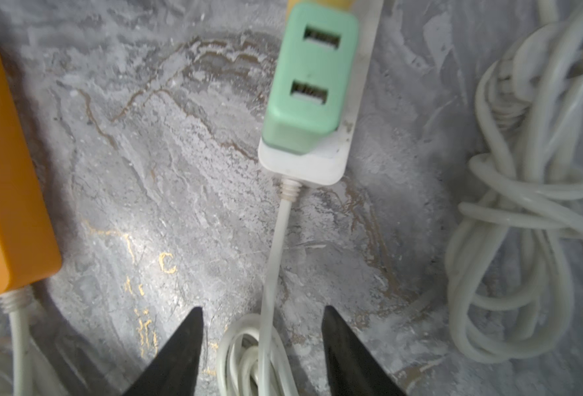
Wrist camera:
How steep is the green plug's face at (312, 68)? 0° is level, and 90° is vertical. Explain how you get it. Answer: Normal (right, down, forward): x=0.13, y=0.07, z=-0.99
Up: x=0.14, y=0.02, z=-0.99
Result: 3 deg
